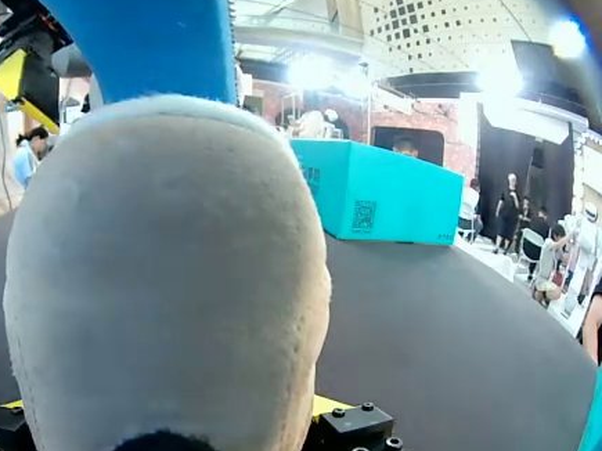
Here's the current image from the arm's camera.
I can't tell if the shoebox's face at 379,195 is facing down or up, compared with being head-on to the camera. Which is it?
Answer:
Down.
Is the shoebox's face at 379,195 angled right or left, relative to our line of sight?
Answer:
Right.
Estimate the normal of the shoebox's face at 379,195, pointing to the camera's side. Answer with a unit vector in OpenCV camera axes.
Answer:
(0.40, 0.28, -0.87)
